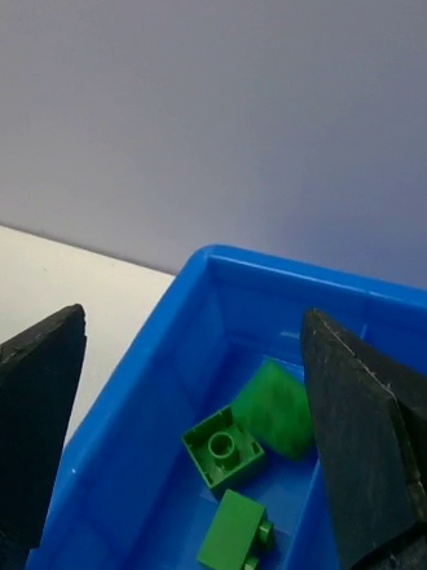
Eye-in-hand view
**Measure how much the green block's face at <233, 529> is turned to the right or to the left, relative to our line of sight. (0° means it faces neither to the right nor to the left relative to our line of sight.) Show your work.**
Normal (right, down, forward): x=-0.16, y=-0.67, z=-0.72
Result: to the left by 8°

